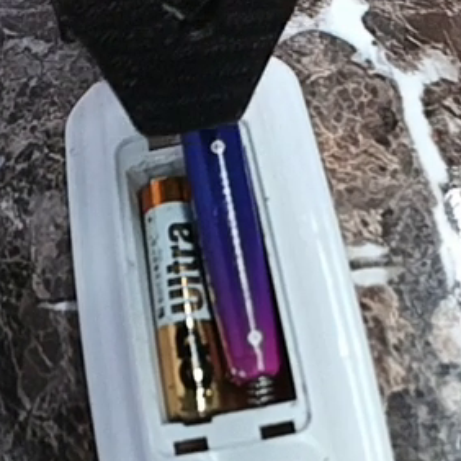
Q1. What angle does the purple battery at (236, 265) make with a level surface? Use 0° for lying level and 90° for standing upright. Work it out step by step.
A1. Ends: upper (211, 128); lower (262, 401)
Axis, lower to upper (right, down, forward): [-0.18, -0.95, 0.27]
Up: [-0.10, -0.39, -0.91]
Result: 8°

